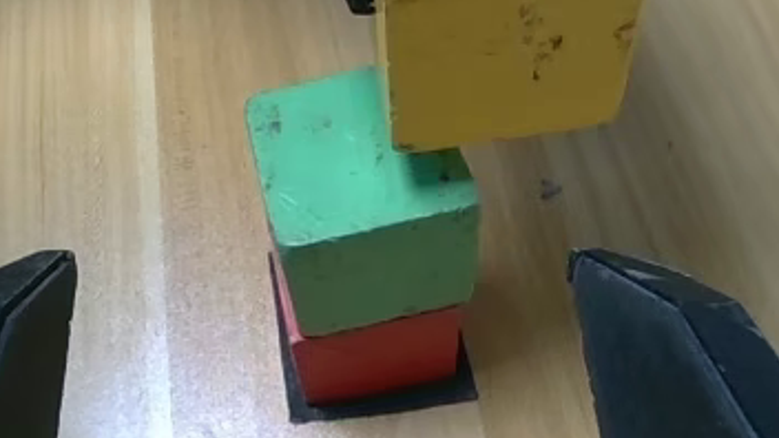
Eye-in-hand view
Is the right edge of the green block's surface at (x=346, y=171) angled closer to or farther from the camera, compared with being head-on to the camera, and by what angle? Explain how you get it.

Normal (right, down, forward): [-0.03, -0.53, -0.85]
Result: closer by 5°

